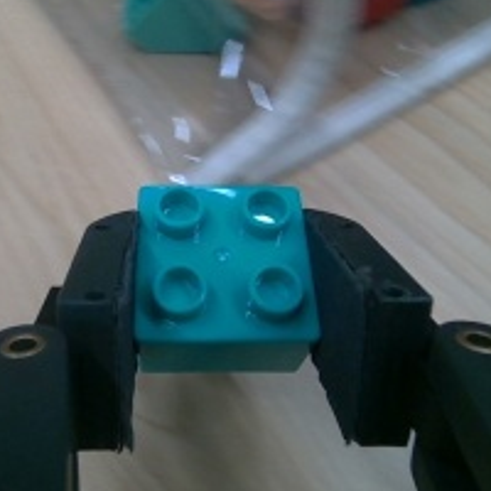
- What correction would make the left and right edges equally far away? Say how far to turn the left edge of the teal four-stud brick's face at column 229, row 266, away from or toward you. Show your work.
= Normal (right, down, forward): (0.11, -0.50, -0.86)
Result: Turn it away from me by 5 deg
